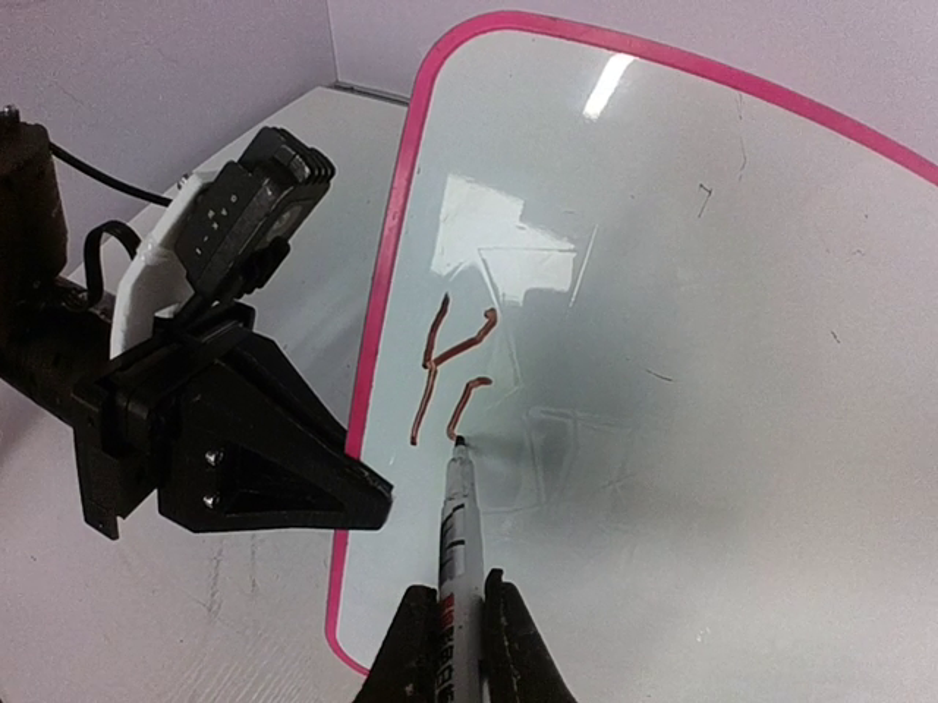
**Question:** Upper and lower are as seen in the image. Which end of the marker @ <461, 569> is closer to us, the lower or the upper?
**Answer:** lower

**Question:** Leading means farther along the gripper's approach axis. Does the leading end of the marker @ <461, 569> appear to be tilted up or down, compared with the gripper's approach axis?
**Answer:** down

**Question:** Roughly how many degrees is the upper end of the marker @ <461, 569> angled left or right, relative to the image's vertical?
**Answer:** 1 degree left

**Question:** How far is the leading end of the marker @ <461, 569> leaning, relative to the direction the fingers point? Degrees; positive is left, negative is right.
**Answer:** 0

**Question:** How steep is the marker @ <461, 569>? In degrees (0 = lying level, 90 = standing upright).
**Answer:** 43 degrees

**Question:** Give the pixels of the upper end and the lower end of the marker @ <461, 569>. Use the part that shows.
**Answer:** <460, 437> and <462, 702>

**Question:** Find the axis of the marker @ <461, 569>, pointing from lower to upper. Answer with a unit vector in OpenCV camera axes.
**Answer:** [-0.02, -0.21, 0.98]

